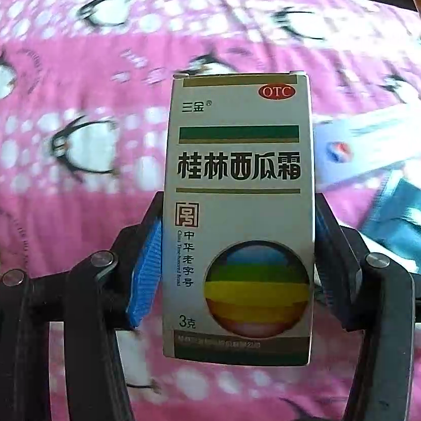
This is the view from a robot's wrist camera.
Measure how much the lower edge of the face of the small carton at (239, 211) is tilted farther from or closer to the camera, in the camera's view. closer by 2 degrees
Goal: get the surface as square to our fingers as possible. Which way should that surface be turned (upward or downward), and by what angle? turn it down by 33 degrees
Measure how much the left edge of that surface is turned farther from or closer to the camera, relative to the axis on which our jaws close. farther by 9 degrees
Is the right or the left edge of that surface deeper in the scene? left
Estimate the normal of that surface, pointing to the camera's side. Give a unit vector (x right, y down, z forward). (-0.23, -0.04, -0.97)
